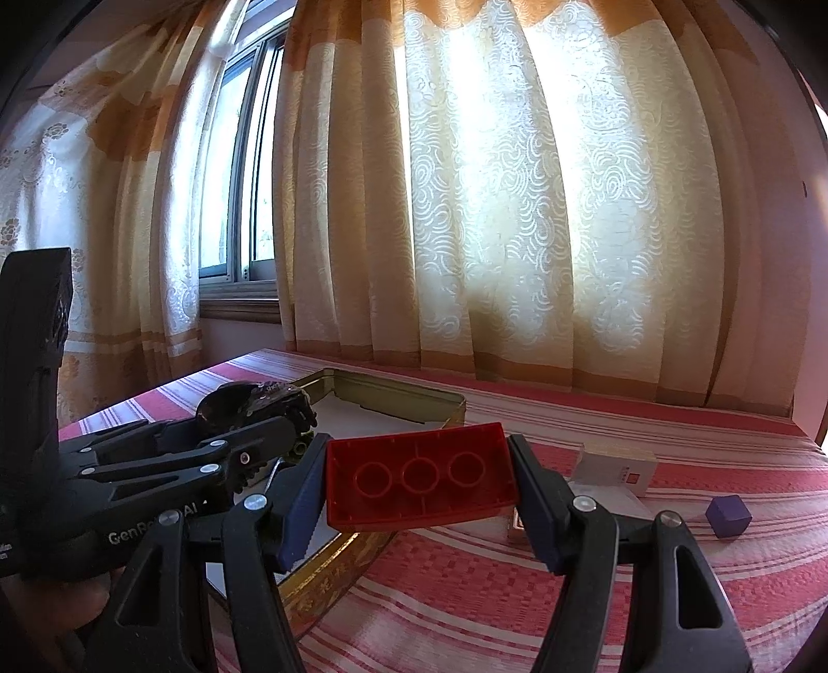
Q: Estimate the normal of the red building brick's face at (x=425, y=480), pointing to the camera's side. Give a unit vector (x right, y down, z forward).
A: [-0.06, -0.62, -0.78]
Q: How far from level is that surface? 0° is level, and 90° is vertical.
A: 39°
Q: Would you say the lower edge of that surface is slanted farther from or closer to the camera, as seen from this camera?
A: closer
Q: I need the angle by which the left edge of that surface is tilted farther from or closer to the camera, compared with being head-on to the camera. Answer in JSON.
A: {"direction": "farther", "degrees": 1}
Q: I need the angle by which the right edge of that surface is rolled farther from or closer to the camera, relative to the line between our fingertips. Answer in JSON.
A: {"direction": "closer", "degrees": 3}
